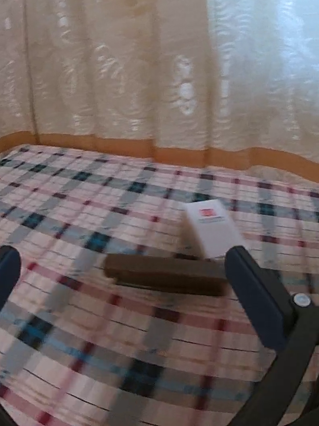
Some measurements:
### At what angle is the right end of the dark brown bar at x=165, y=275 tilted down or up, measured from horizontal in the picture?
Down by 7°

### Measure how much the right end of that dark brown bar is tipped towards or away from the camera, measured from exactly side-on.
Towards the camera by 3°

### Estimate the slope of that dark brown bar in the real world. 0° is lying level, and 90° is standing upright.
2°

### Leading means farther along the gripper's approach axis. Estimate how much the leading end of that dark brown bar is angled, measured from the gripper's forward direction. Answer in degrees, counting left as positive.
74

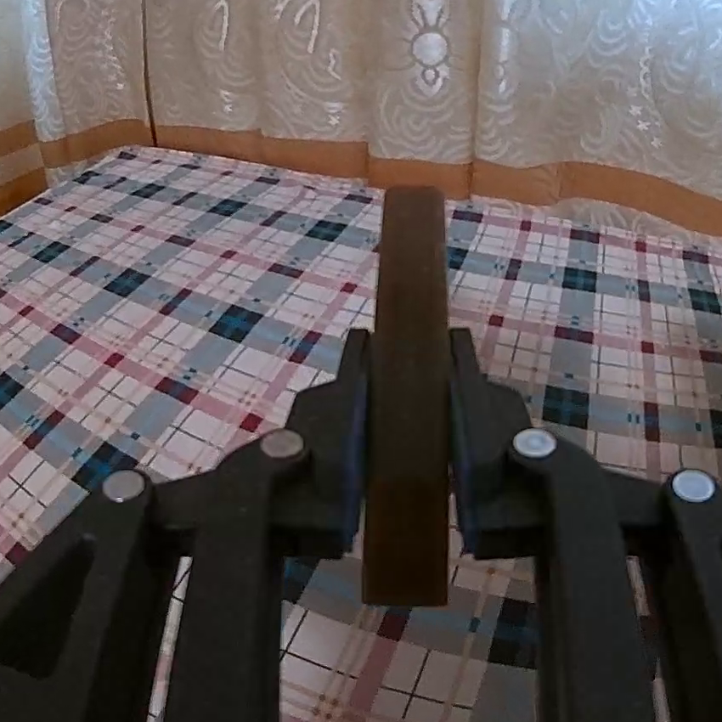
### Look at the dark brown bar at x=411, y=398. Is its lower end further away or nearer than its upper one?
Nearer

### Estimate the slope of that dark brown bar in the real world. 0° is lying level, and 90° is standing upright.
26°

